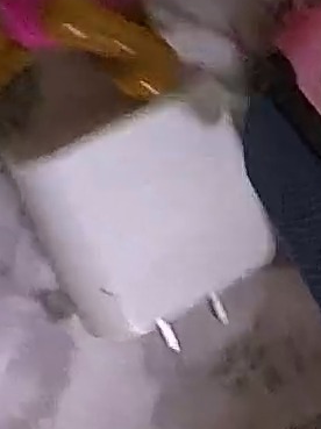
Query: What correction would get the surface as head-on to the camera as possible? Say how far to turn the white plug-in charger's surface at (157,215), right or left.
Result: turn it left by 25 degrees
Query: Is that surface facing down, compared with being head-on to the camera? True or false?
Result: true
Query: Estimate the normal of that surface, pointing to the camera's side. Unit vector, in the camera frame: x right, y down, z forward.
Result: (0.40, 0.28, -0.87)
